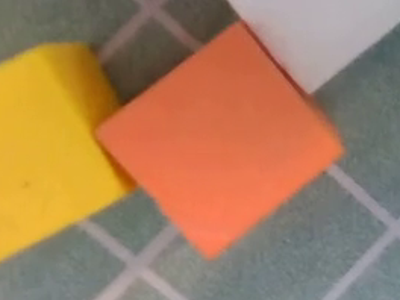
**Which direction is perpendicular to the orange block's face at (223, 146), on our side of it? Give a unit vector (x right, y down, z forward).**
(-0.10, 0.11, -0.99)

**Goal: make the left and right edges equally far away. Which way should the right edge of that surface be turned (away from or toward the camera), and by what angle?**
turn it away from the camera by 5 degrees

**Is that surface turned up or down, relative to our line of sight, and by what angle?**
down by 6 degrees

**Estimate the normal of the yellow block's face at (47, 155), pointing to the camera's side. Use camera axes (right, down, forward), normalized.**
(-0.16, 0.13, -0.98)

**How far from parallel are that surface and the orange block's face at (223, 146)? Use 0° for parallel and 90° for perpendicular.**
3 degrees

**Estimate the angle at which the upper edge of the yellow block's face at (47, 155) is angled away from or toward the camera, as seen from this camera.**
toward the camera by 8 degrees

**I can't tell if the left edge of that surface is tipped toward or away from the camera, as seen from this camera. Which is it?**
away from the camera

